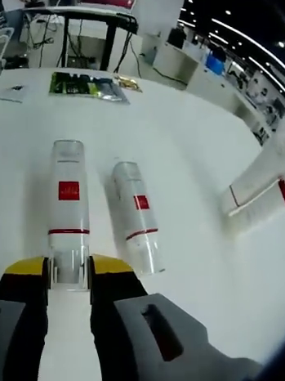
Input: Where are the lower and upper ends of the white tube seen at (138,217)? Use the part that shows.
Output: (147,274) and (124,161)
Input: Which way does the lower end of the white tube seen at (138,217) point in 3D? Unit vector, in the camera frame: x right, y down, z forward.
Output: x=0.26, y=0.90, z=-0.36
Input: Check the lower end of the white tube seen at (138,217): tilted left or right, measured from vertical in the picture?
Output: Right.
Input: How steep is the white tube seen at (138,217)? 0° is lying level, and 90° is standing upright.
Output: 3 degrees.
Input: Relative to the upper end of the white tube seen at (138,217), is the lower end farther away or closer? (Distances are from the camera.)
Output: Closer.
